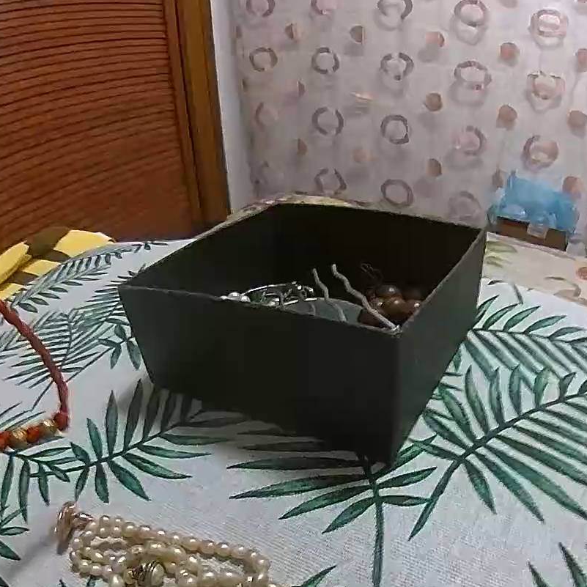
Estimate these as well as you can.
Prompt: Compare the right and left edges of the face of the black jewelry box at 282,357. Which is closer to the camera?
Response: the right edge

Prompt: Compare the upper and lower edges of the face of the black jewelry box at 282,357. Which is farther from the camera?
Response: the lower edge

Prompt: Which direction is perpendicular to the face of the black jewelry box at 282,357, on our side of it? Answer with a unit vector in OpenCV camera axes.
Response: [-0.52, 0.43, -0.74]

